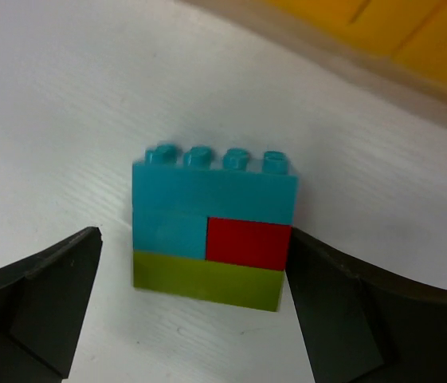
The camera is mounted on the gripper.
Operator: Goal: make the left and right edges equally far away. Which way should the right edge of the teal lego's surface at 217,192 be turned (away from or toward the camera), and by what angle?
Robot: turn it away from the camera by 7 degrees
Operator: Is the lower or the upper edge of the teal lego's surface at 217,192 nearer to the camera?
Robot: the upper edge
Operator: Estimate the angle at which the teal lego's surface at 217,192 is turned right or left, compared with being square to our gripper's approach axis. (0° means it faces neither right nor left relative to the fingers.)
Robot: left by 13 degrees
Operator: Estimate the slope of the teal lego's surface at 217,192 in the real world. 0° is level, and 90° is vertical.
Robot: 2 degrees
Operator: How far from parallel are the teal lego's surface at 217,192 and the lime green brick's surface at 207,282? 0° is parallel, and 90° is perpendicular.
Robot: 2 degrees
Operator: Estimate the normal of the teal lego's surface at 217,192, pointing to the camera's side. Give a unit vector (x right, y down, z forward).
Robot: (-0.10, 0.23, -0.97)
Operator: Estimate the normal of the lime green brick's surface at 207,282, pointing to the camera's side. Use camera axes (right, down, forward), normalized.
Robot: (-0.10, 0.27, -0.96)
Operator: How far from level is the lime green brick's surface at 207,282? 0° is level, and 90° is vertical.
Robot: 1 degree
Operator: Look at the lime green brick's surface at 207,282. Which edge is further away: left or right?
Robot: the left edge
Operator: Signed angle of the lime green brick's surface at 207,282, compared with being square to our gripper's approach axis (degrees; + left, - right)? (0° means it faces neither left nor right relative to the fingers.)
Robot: 13
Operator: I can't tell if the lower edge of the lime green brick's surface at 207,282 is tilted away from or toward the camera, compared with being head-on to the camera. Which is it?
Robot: away from the camera
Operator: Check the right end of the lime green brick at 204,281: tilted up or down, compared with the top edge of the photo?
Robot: down
